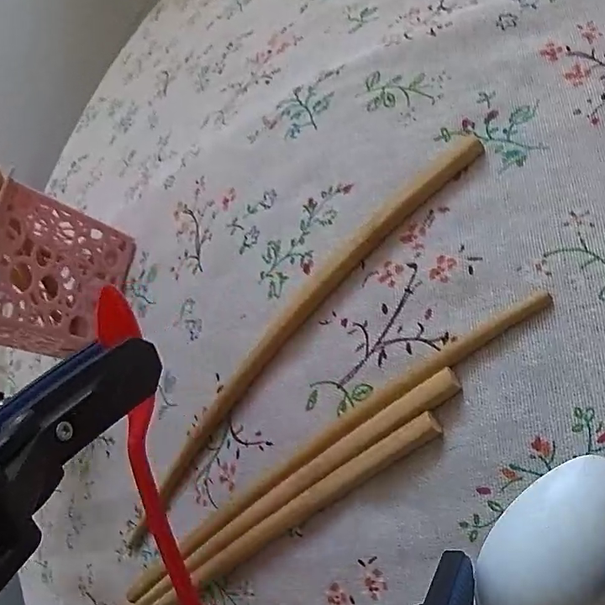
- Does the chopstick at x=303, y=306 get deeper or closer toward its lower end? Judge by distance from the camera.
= Deeper.
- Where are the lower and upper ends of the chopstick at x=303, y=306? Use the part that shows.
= x=159, y=497 and x=477, y=140
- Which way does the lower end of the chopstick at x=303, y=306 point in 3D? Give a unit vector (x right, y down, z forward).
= (-0.65, 0.71, 0.27)
